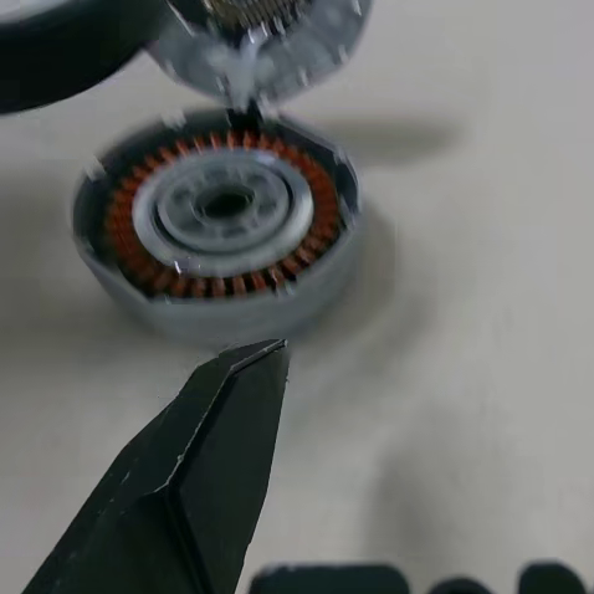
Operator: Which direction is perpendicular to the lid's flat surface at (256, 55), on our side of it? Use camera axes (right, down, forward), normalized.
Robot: x=-0.19, y=0.36, z=-0.91
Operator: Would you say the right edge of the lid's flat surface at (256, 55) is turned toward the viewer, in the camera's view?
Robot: yes
